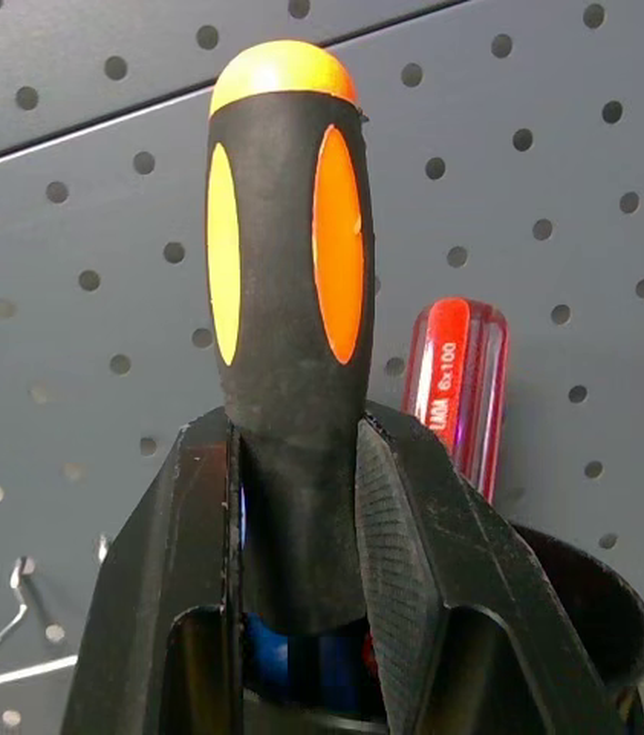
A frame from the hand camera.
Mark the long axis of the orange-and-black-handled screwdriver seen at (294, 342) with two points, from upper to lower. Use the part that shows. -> (289, 40) and (297, 633)
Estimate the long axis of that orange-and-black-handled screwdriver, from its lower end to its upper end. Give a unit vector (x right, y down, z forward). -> (-0.01, -0.99, -0.10)
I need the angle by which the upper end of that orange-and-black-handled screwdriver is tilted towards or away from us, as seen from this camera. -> 4° towards
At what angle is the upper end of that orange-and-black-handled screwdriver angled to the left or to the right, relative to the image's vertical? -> 1° left
